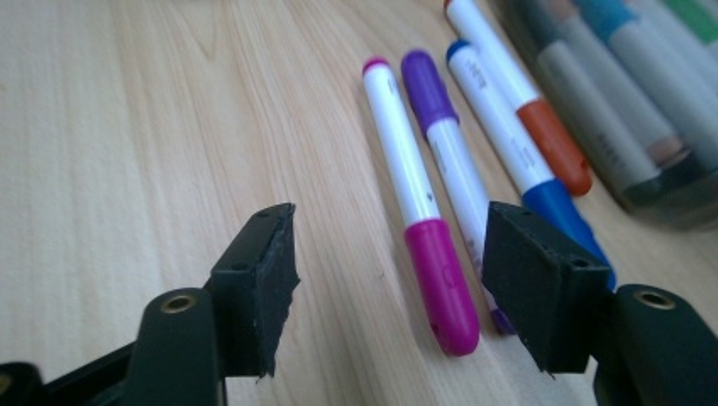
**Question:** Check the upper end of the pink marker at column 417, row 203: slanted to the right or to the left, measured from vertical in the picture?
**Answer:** to the left

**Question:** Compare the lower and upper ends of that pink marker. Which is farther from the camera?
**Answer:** the upper end

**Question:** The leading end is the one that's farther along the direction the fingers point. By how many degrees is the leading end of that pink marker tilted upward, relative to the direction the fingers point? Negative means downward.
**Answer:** 44

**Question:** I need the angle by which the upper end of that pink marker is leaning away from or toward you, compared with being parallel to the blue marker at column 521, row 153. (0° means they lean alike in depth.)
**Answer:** away from me by 3 deg

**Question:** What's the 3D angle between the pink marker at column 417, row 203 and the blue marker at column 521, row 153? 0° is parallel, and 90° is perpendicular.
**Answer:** 8 deg

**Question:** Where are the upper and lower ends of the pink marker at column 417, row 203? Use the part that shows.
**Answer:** column 372, row 58 and column 463, row 355

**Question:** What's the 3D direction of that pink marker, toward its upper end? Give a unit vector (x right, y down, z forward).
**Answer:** (-0.19, -0.87, 0.46)

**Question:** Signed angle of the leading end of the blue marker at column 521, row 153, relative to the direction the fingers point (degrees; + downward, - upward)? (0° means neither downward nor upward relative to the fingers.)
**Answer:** -44

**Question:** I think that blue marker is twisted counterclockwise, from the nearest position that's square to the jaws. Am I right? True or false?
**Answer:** true

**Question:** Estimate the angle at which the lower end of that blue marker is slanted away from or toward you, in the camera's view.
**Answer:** toward me by 24 deg

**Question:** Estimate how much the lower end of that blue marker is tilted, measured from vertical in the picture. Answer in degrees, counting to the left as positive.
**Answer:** -33

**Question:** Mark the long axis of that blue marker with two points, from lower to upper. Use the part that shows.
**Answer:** column 596, row 268 and column 450, row 46

